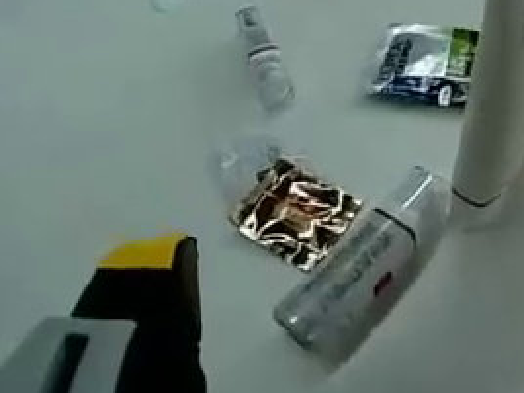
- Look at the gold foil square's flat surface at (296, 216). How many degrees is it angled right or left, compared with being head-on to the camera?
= 8° left
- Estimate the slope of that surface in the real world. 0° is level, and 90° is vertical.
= 3°
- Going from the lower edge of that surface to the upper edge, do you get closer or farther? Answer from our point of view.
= Farther
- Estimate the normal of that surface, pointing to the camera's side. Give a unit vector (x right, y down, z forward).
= (-0.18, -0.55, -0.81)
